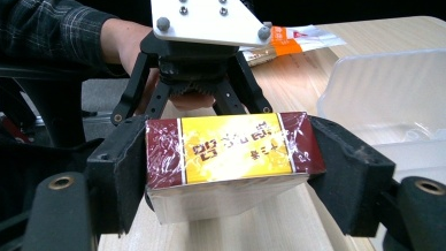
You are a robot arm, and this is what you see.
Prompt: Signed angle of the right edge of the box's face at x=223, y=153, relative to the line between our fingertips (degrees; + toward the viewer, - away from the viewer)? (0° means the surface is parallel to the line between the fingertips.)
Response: -4

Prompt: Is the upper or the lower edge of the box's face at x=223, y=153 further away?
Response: The upper edge.

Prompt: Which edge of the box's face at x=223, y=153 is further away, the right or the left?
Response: The right edge.

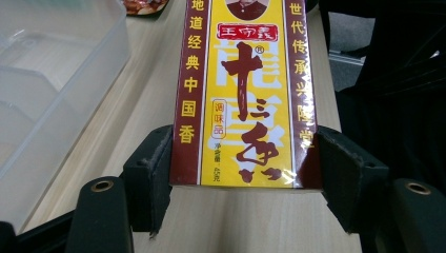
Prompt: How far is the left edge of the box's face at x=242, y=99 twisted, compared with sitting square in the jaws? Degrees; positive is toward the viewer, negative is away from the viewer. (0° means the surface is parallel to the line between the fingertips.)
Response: -1

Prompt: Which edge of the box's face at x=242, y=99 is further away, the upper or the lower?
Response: The upper edge.

